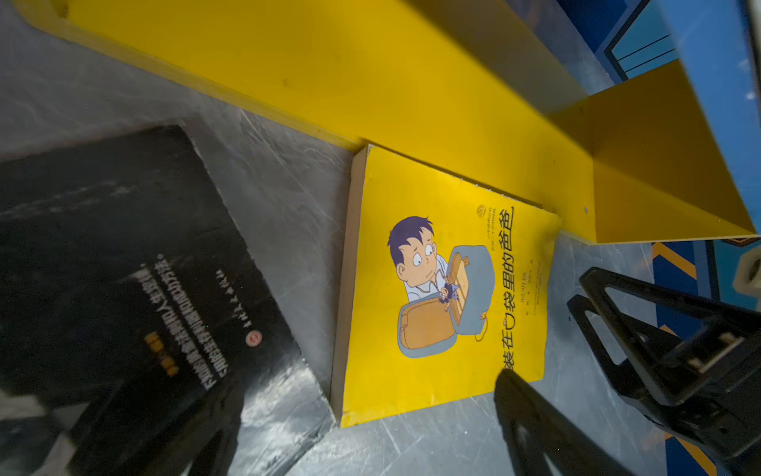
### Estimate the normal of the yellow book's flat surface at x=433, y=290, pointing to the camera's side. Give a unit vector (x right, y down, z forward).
[0.56, -0.04, -0.83]

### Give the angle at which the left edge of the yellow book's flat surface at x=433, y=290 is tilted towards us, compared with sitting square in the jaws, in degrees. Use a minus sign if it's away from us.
32

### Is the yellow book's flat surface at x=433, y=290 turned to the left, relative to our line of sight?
No

